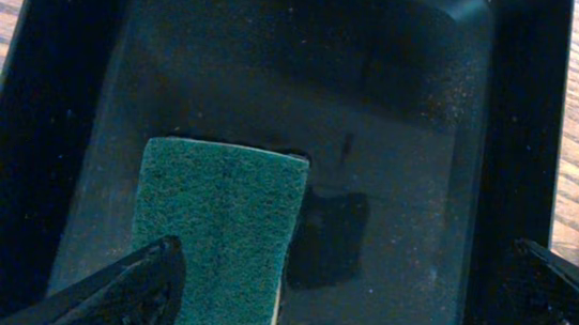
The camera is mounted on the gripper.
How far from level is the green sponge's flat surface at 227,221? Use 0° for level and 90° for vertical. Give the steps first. Normal (right, down, forward): [0.07, 0.03, -1.00]
Up: [0.10, -0.01, -0.99]
Result: 3°
